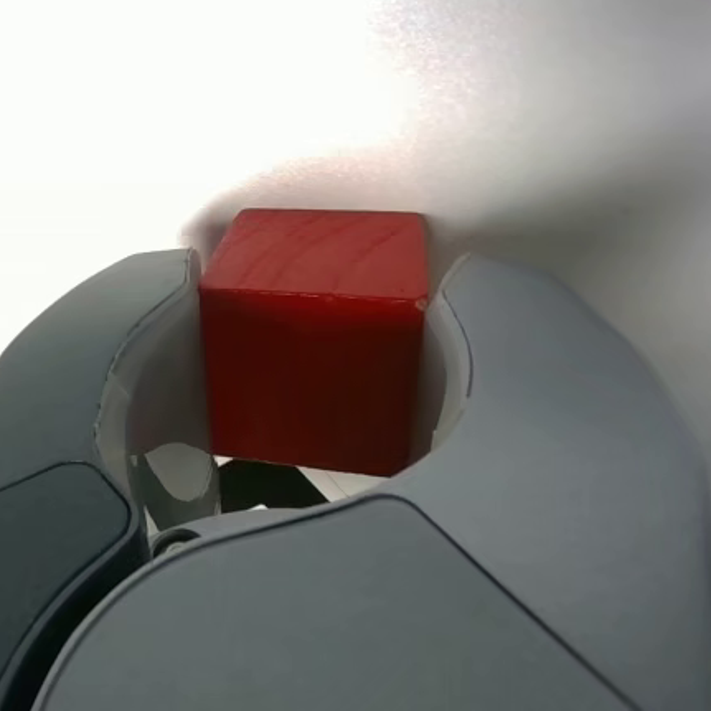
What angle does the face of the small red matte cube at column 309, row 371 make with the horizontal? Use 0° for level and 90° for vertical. 5 deg
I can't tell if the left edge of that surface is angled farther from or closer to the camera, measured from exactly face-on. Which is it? Farther from the camera
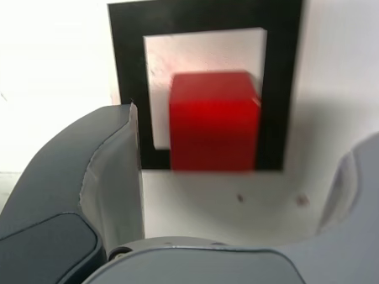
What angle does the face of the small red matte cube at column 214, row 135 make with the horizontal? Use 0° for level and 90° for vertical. 0 deg
